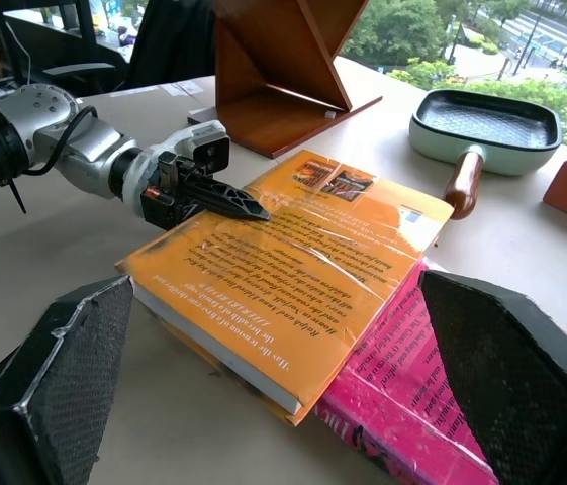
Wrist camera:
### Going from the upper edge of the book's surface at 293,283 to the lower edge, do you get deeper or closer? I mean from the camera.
Closer

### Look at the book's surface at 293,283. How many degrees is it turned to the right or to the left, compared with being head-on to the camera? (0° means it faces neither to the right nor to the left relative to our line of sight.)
Right by 4 degrees

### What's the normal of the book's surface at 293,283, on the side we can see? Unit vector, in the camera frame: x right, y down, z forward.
x=0.03, y=-0.77, z=-0.64

